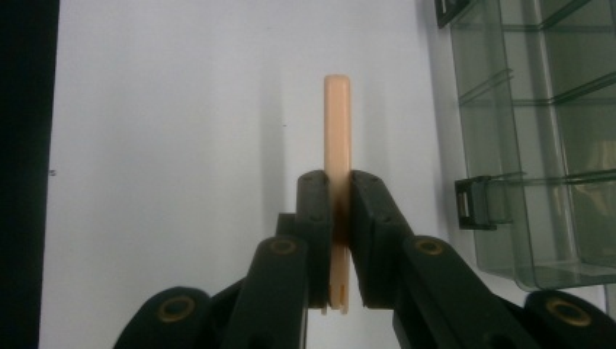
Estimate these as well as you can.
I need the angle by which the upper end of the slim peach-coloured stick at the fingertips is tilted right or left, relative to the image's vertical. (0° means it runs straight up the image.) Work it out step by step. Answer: Ends: upper column 336, row 75; lower column 343, row 313
Result: Left by 2°.
